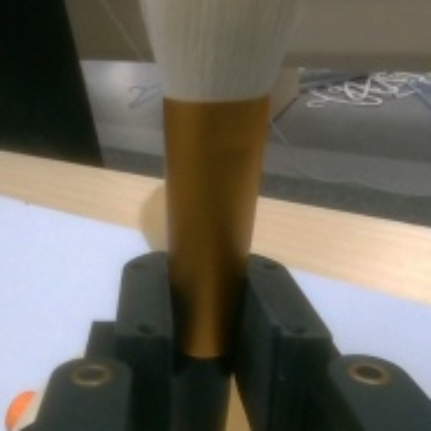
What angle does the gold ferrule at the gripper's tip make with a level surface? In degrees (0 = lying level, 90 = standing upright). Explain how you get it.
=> Ends: upper (x=215, y=95); lower (x=203, y=356)
Axis, lower to upper (right, down, forward): (0.04, -0.93, -0.38)
Up: (-0.10, -0.83, -0.55)
Result: 76 degrees
